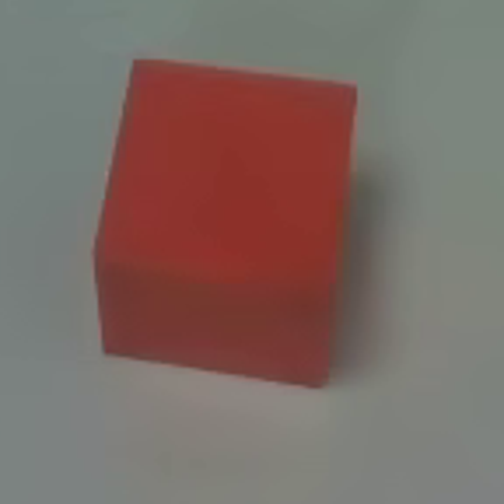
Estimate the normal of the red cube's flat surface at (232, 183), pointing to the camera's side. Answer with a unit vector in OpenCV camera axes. [0.02, -0.42, -0.91]
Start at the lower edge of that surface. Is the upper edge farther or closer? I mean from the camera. Farther.
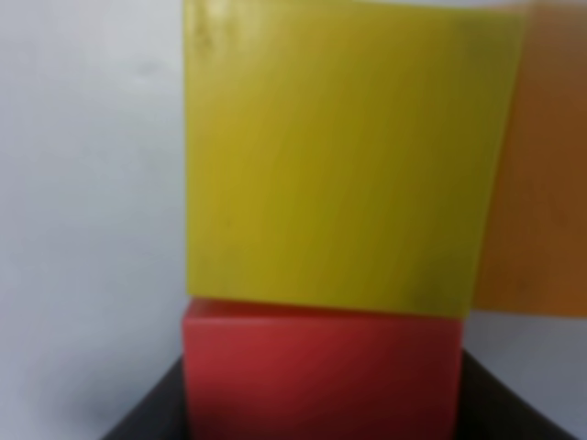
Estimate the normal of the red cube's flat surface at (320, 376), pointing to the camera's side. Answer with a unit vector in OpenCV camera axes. [0.00, 0.28, -0.96]
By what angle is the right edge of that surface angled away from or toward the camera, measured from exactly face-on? Away by 3°.
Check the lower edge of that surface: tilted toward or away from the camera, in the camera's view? Away.
